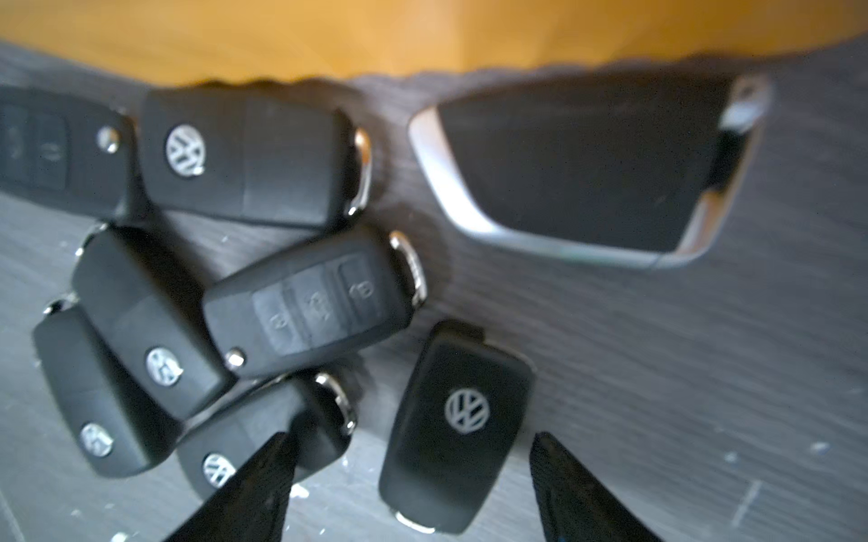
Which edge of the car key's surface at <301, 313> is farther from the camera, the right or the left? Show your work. Normal (right, down, forward): (-0.14, 0.21, -0.97)
Result: left
